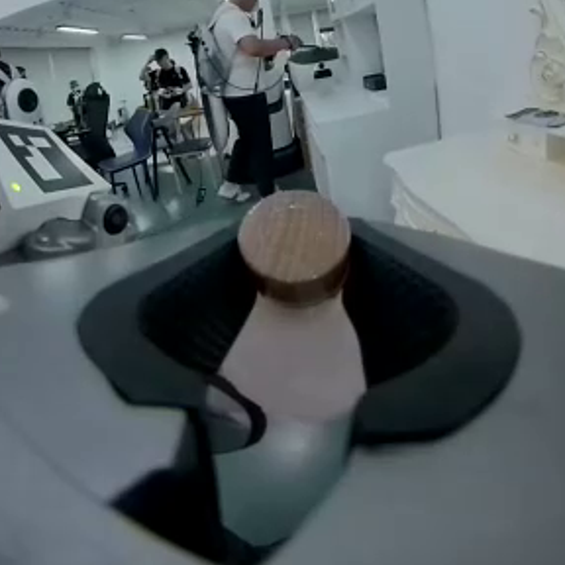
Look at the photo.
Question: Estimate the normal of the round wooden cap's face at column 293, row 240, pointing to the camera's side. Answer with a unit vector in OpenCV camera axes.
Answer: (-0.18, -0.07, -0.98)

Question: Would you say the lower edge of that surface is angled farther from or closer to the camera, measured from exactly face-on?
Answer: Closer to the camera.

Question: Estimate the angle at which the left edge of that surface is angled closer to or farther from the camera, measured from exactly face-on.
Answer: Farther from the camera by 9 degrees.

